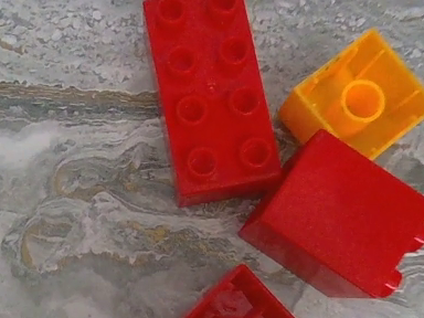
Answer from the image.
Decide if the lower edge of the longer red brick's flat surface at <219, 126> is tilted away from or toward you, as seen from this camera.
toward
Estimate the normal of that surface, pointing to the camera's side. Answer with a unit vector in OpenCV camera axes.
[0.10, -0.30, -0.95]
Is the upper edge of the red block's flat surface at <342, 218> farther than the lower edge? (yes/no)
yes
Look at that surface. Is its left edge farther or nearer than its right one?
nearer
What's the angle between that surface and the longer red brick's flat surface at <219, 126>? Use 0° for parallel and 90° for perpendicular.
2°
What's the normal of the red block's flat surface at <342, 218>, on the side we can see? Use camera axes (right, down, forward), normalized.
[0.13, -0.27, -0.96]
